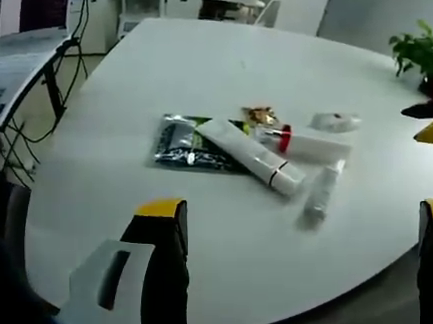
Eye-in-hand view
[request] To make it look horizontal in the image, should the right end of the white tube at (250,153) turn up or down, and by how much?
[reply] Turn it 37° up
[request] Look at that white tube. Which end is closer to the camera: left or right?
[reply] The right end
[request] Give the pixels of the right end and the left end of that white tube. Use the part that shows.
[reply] (298,187) and (204,116)
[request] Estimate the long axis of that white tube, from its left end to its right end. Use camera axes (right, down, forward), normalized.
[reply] (0.61, 0.55, -0.56)
